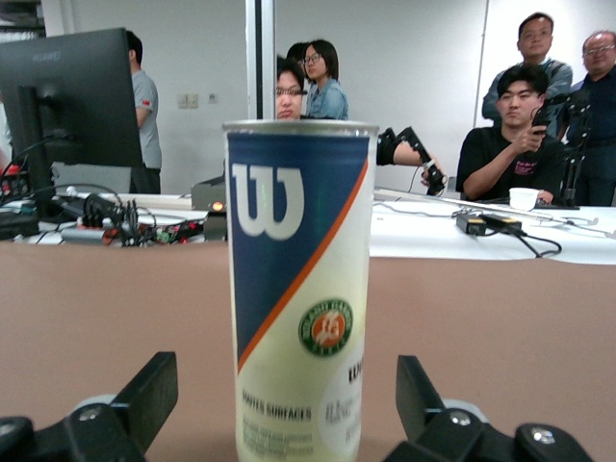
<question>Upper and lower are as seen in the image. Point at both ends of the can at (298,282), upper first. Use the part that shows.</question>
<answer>(297,120) and (300,461)</answer>
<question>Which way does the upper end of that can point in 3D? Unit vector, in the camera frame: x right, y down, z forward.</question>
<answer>x=0.00, y=-0.97, z=-0.23</answer>
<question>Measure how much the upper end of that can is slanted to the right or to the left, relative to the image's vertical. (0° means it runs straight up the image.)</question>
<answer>Left by 1 degree.</answer>
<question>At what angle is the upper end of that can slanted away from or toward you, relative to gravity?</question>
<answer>0 degrees.</answer>
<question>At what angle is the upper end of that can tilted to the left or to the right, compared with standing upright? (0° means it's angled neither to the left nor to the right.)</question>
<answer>Left by 1 degree.</answer>
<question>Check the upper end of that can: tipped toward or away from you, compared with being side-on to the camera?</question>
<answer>Toward.</answer>
